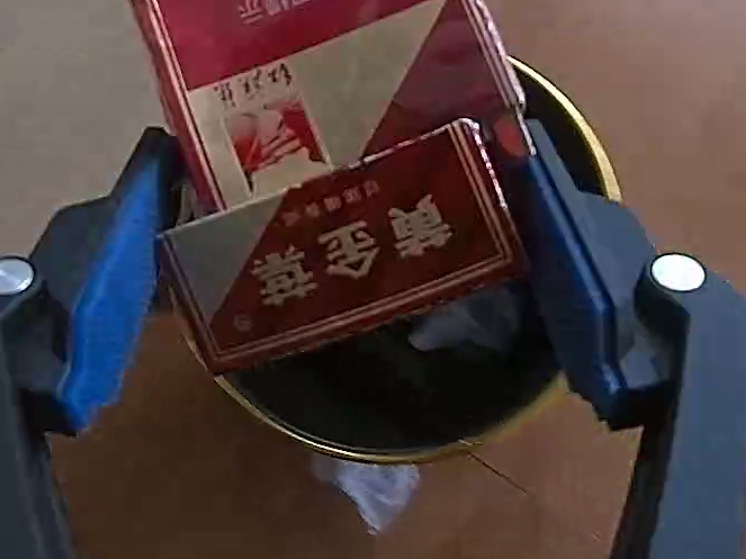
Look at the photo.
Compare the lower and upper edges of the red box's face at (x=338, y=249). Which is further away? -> Lower.
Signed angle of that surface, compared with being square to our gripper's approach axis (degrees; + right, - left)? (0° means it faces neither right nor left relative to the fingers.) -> 1
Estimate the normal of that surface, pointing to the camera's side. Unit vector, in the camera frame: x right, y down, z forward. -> x=0.07, y=0.24, z=-0.97
